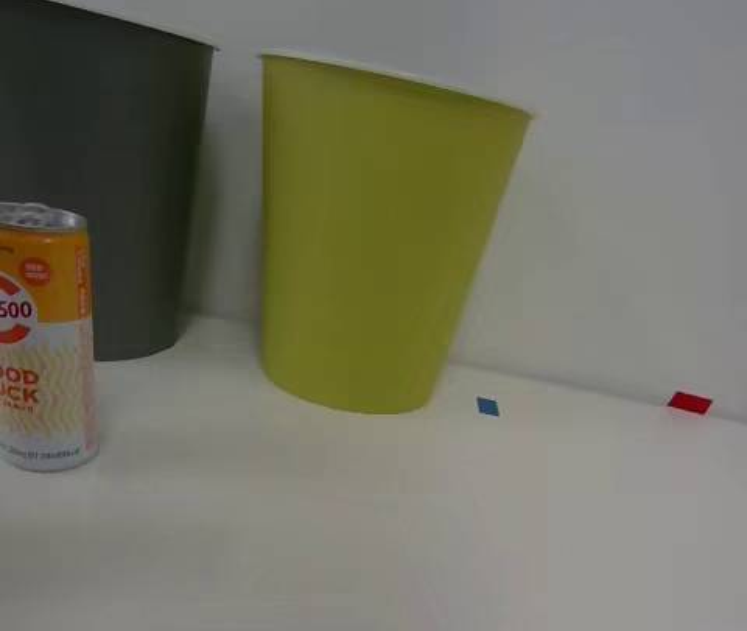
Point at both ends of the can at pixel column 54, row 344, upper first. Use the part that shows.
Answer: column 49, row 205 and column 60, row 471
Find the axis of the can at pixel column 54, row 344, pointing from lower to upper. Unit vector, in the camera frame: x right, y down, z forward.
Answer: (0.22, -0.94, -0.25)
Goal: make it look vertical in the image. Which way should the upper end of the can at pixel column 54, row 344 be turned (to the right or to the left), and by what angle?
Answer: turn it right by 3 degrees
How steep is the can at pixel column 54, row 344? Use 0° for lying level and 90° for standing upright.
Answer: 88 degrees
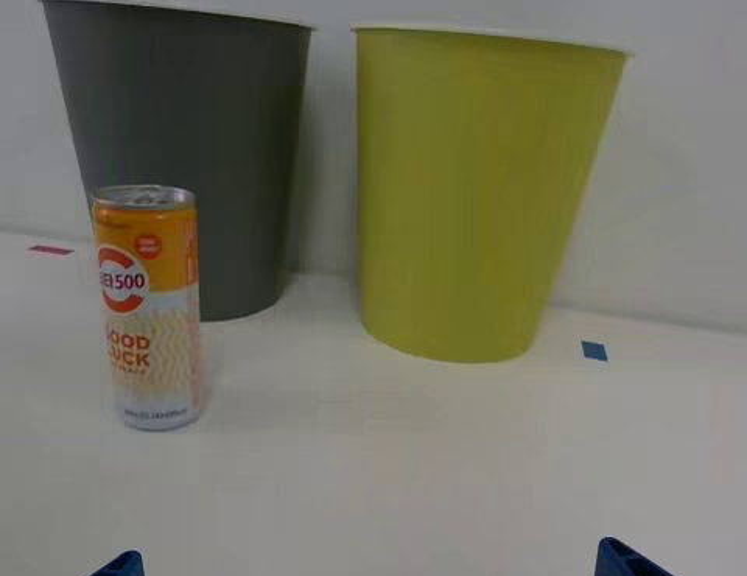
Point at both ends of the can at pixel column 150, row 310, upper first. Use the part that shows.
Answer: column 143, row 185 and column 158, row 429
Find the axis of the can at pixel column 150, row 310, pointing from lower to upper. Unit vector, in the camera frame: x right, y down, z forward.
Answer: (0.10, -0.95, -0.31)
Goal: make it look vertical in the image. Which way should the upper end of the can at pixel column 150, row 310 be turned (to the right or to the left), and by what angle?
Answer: turn it right by 4 degrees
